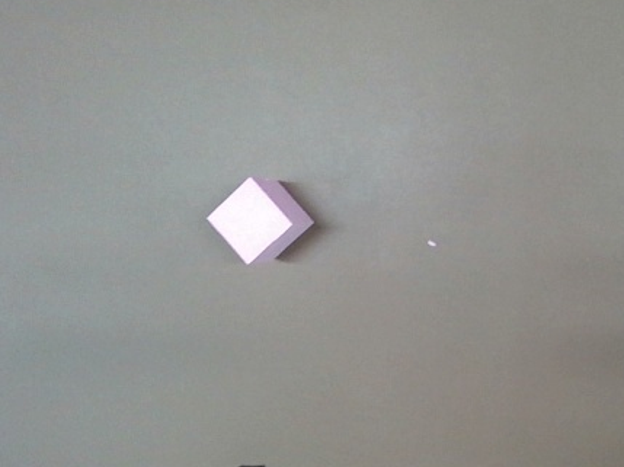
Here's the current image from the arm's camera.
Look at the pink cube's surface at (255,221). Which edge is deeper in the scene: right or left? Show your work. Normal (right, down, forward): [-0.34, 0.06, -0.94]
Result: The left edge.
